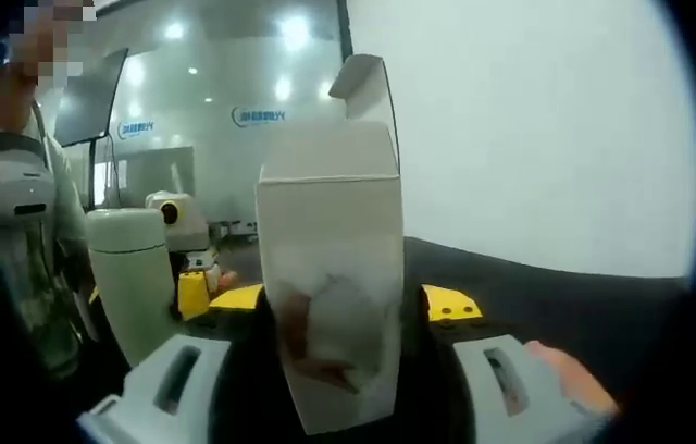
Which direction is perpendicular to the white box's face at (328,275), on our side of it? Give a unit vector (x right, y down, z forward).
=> [0.06, 0.10, -0.99]
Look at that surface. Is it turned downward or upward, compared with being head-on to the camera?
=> down
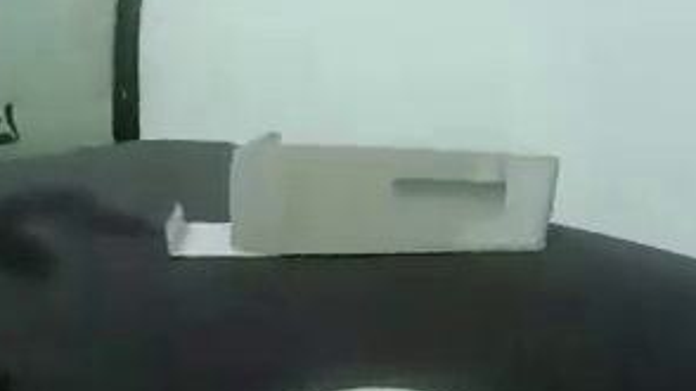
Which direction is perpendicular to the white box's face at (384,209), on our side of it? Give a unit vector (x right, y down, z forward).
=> [0.18, 0.27, -0.94]
